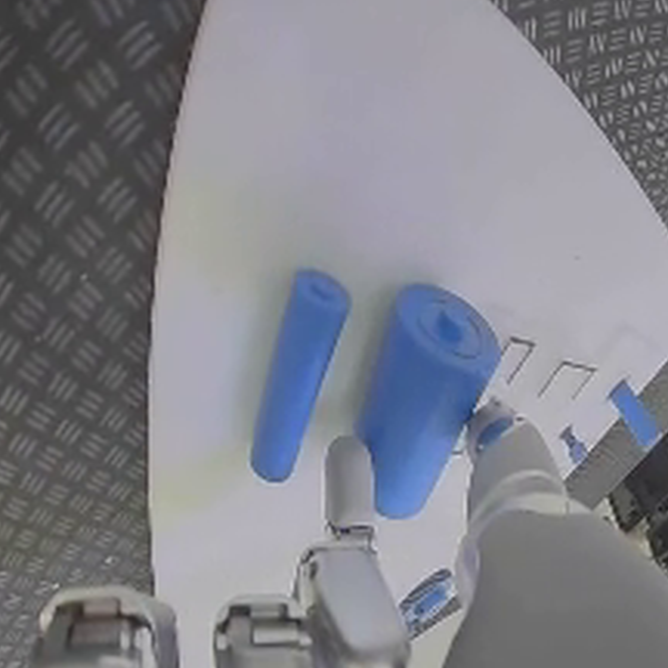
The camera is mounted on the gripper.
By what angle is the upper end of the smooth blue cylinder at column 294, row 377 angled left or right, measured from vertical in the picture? Right by 17°
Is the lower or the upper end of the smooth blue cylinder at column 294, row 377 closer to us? Upper
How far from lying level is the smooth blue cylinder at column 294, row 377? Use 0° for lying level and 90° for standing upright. 1°
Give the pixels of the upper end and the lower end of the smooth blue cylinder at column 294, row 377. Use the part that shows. column 328, row 276 and column 265, row 480
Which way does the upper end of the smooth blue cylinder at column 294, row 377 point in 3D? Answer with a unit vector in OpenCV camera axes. x=0.36, y=-0.82, z=-0.43
